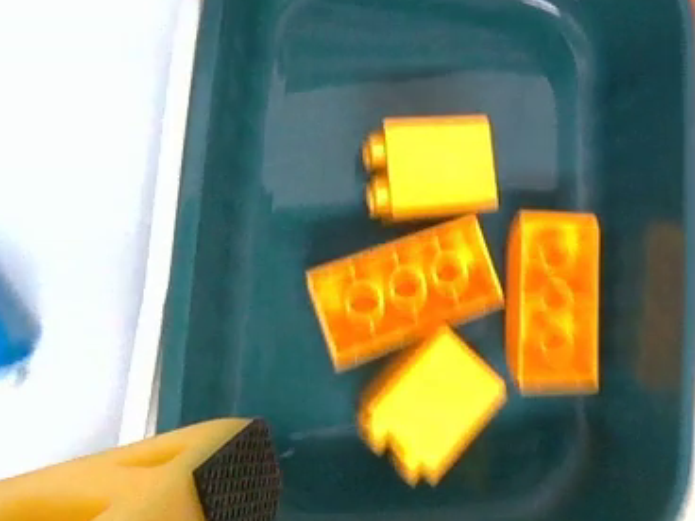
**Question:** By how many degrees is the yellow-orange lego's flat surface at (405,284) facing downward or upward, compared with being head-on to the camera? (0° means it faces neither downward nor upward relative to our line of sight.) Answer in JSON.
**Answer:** {"direction": "up", "degrees": 2}

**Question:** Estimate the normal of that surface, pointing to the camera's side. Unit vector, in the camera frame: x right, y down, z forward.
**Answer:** (-0.02, -0.07, -1.00)

